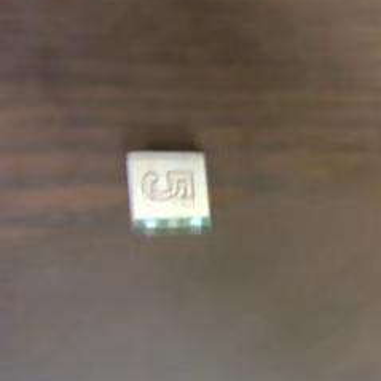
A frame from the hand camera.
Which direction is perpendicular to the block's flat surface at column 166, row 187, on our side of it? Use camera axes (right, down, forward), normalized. x=-0.08, y=-0.26, z=-0.96
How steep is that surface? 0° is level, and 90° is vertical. 3°.
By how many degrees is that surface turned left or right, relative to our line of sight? Left by 7°.
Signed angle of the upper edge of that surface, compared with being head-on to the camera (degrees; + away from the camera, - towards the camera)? 15
